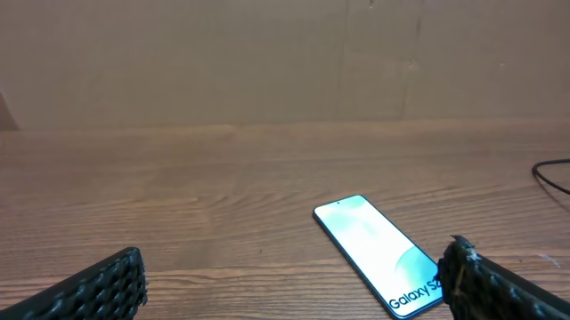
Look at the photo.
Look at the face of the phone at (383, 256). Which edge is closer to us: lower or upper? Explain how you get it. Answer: Normal (right, down, forward): [-0.02, -0.85, -0.52]
Result: Lower
